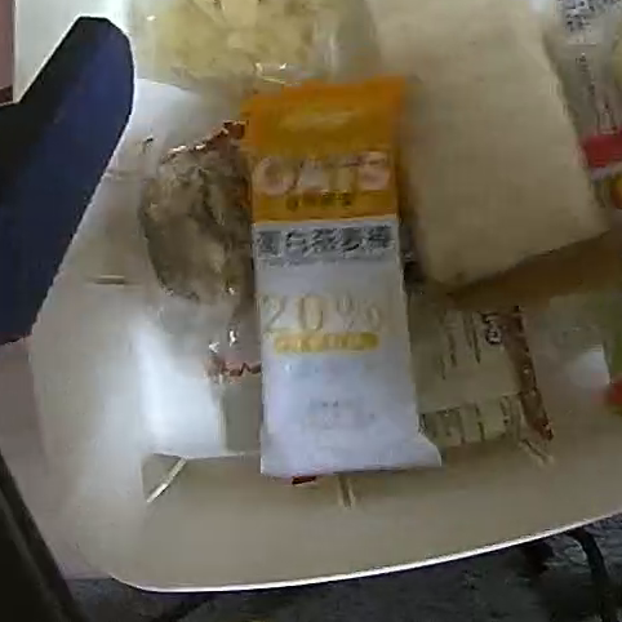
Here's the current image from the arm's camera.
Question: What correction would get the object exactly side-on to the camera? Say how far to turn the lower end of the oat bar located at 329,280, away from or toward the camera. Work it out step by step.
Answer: Ends: lower 336,479; upper 324,77
Axis, upper to lower (right, down, forward): (0.01, 1.00, 0.00)
Result: Turn it 3 degrees away from the camera.

